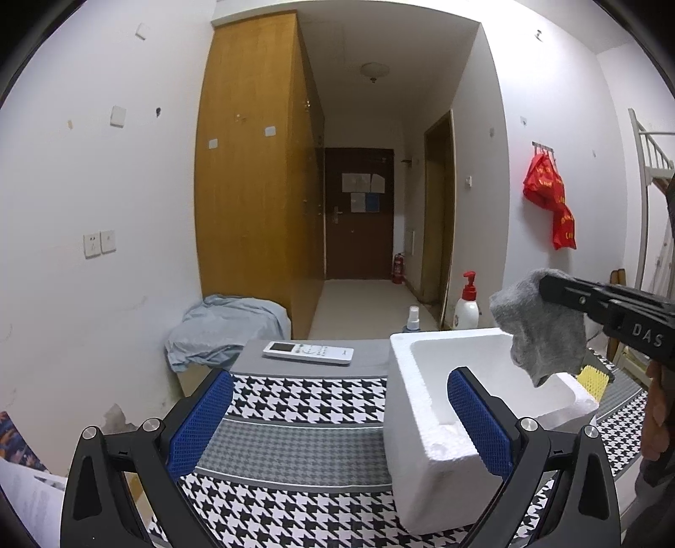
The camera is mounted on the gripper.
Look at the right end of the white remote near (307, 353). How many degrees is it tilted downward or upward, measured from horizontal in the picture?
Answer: 6 degrees down.
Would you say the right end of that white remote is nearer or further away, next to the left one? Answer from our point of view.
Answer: Nearer.
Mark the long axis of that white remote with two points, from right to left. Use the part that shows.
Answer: (353, 357) and (262, 347)
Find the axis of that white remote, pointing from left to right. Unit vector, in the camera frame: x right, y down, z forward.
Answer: (0.99, 0.04, -0.16)
